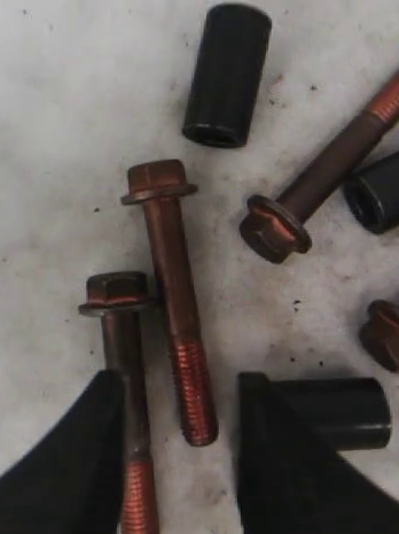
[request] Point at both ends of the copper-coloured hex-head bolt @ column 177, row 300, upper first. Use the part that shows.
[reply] column 153, row 162 and column 203, row 445
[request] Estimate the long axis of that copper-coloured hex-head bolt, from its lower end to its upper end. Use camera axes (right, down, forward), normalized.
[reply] x=-0.17, y=-0.98, z=-0.10
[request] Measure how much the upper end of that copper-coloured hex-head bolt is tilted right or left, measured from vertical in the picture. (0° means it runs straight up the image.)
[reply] left by 10°
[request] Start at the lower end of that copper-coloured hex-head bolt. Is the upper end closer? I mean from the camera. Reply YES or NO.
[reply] YES
